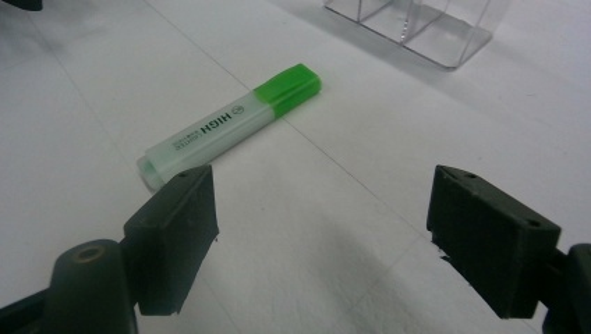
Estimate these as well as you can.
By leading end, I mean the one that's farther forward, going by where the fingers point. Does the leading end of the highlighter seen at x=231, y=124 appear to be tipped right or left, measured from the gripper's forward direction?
Right.
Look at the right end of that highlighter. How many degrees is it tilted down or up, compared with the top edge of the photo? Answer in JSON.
{"direction": "up", "degrees": 30}
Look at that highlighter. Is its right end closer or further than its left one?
Further.
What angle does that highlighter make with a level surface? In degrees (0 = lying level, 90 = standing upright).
1 degree.
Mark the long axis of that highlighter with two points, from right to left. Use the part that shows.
x=317, y=74 and x=140, y=177
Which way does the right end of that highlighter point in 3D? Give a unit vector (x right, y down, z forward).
[0.78, -0.54, 0.31]
